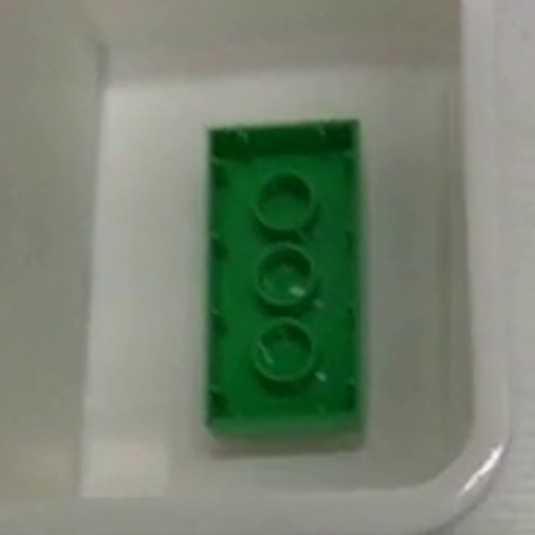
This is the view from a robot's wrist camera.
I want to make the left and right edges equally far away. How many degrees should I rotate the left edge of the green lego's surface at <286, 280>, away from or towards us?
turn it 10° towards us
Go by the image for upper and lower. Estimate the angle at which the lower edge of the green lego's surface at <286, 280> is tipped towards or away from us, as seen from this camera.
22° towards
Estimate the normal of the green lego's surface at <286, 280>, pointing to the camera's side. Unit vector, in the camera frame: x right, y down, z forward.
[-0.17, -0.38, -0.91]
